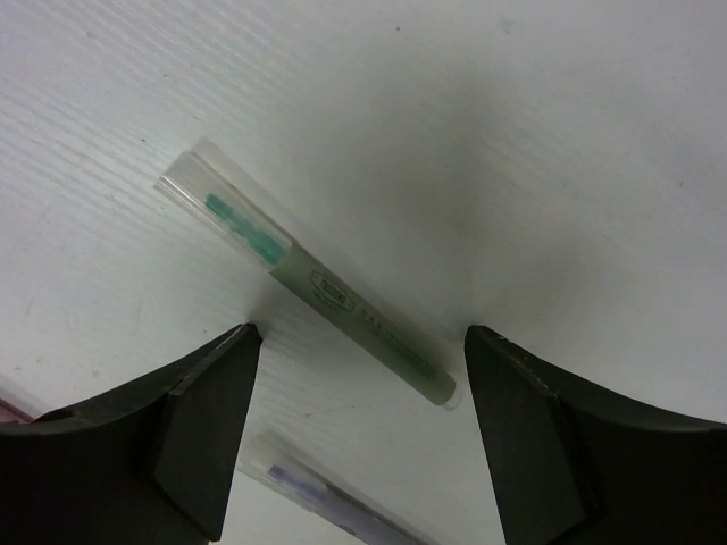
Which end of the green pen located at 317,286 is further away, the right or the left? the right end
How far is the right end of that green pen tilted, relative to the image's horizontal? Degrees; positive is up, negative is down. -40
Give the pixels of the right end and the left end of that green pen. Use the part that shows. 457,402 and 172,164
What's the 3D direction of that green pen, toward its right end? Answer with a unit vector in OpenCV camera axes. (0.71, 0.63, 0.31)
